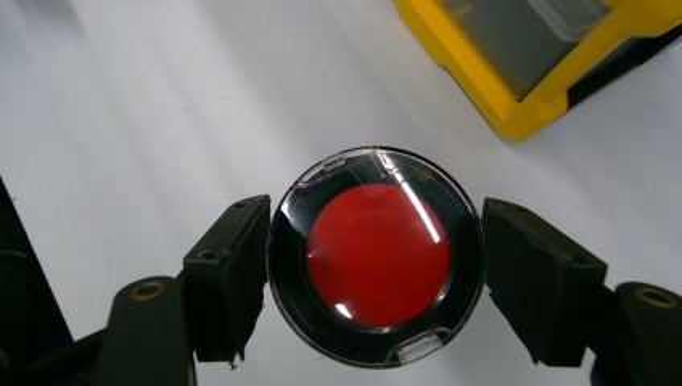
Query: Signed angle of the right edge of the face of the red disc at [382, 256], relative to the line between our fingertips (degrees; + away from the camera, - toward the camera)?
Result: -2
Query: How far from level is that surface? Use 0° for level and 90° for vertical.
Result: 9°
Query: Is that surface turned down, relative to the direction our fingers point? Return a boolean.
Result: False
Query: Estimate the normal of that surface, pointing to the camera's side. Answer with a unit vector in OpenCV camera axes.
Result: [-0.02, -0.07, -1.00]
